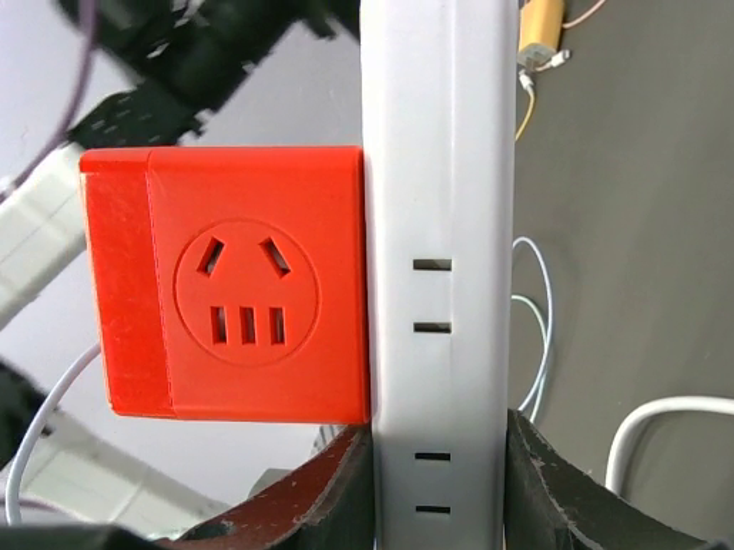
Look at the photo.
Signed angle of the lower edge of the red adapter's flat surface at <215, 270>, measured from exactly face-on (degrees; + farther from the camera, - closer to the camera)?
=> 8
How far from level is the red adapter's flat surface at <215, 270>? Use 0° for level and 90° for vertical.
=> 67°.
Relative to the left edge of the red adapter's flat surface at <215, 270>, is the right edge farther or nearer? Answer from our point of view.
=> Nearer.
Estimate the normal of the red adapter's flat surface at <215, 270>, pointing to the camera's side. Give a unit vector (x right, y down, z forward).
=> x=-0.16, y=0.13, z=-0.98
